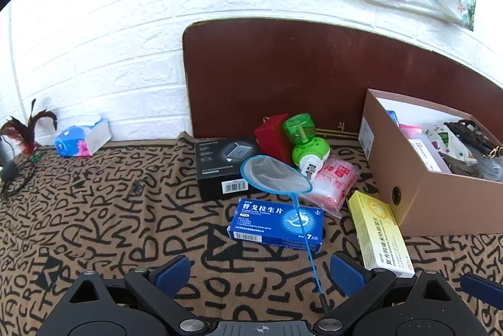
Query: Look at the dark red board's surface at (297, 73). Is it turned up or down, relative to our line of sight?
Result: Down
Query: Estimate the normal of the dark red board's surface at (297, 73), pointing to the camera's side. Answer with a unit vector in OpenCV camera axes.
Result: (-0.12, 0.54, -0.83)
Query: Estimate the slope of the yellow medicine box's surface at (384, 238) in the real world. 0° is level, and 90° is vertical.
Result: 17 deg
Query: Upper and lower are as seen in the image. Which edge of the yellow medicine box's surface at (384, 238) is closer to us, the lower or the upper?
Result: The lower edge
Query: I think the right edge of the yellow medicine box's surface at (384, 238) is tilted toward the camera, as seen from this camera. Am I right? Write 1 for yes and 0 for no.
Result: 0
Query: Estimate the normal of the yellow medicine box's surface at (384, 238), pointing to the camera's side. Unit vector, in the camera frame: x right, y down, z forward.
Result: (0.28, -0.78, -0.57)
